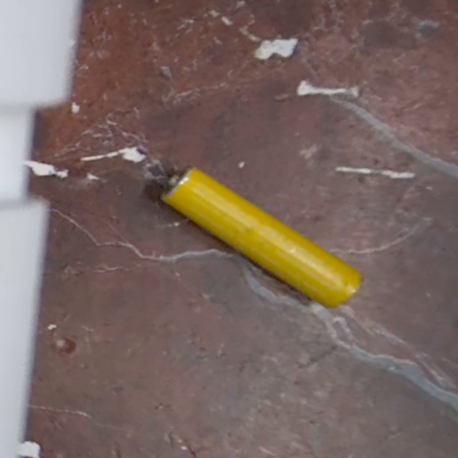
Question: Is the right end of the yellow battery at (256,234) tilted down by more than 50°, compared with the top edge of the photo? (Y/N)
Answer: N

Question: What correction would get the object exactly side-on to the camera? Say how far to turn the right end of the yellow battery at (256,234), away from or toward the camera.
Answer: turn it toward the camera by 14°

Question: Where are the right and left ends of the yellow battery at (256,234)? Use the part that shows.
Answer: (350,297) and (175,179)

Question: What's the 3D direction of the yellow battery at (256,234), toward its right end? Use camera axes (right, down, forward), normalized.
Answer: (0.76, 0.61, 0.22)

